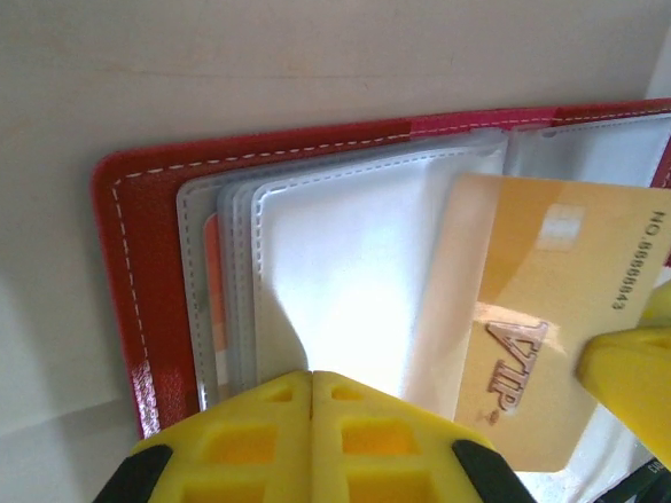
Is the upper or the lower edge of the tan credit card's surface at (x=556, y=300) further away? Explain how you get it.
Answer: Normal (right, down, forward): [-0.17, 0.47, -0.87]
Result: the lower edge
